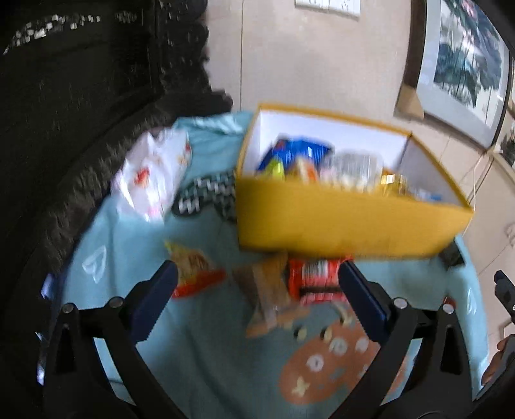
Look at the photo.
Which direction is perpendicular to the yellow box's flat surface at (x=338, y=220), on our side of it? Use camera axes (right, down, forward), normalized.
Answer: [-0.13, 0.73, -0.68]
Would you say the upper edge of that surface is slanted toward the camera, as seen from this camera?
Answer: yes
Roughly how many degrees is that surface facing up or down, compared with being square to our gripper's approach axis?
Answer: 31 degrees down
